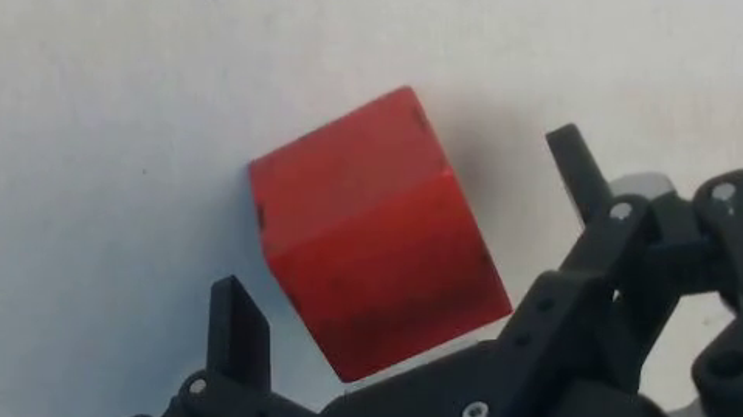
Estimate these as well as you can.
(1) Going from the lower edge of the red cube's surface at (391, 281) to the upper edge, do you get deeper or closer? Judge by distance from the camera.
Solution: Closer
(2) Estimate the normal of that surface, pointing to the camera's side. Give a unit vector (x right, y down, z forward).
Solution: x=0.18, y=0.50, z=-0.85
